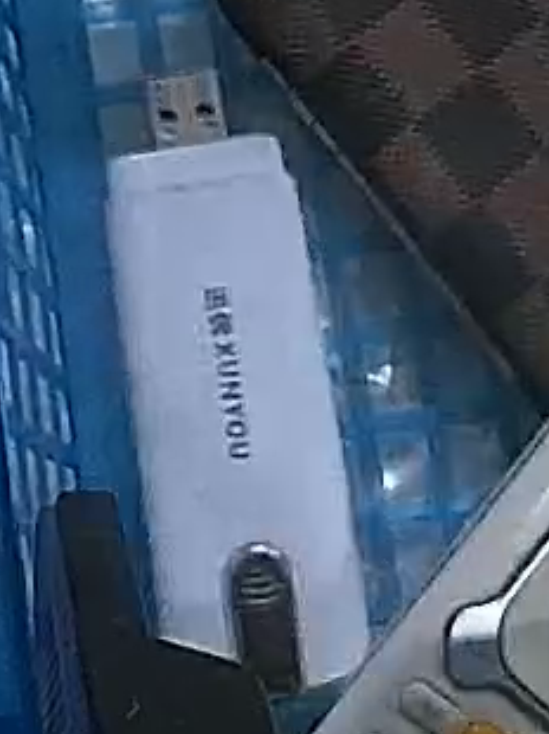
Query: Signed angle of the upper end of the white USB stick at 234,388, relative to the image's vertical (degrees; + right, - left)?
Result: -7
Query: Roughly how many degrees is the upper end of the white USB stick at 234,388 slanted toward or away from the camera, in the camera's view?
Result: 9° away from the camera
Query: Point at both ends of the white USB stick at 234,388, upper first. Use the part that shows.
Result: 195,83 and 266,694
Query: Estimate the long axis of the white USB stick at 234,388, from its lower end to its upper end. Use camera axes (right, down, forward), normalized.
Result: [-0.13, -0.98, 0.16]
